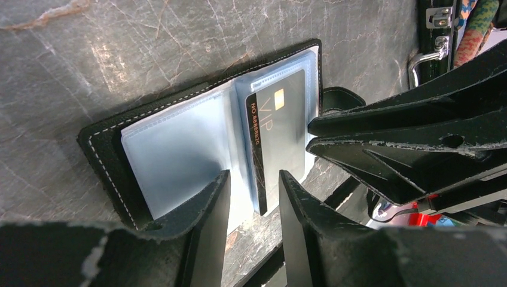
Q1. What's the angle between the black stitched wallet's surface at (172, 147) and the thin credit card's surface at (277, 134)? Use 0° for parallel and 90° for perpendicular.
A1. 2 degrees

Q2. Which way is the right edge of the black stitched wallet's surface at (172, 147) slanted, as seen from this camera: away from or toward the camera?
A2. Away

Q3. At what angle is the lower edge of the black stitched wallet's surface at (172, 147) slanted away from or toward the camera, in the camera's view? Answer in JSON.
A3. {"direction": "away", "degrees": 20}

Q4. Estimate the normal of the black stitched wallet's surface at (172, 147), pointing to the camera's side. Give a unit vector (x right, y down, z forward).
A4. (0.71, 0.29, -0.65)

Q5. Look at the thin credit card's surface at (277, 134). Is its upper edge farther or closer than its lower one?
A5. Closer

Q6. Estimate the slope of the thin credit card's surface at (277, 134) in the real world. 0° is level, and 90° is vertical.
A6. 4 degrees

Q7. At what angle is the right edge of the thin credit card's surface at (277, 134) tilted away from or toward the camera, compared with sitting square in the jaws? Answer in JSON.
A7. {"direction": "away", "degrees": 48}

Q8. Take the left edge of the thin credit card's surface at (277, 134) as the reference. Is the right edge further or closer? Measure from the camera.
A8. Further

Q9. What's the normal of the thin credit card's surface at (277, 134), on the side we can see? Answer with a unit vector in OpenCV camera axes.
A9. (0.73, 0.28, -0.62)

